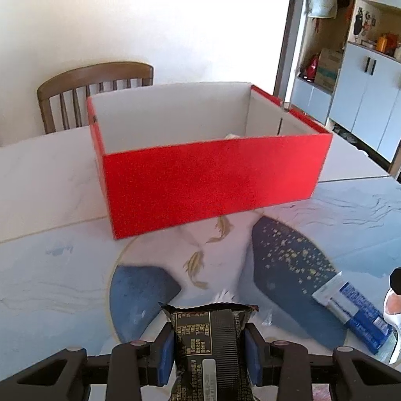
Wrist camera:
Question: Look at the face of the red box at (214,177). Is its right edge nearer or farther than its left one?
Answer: farther

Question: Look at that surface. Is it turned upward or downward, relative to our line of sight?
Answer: down

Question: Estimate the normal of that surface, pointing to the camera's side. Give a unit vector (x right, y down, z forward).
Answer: [0.37, 0.63, -0.68]

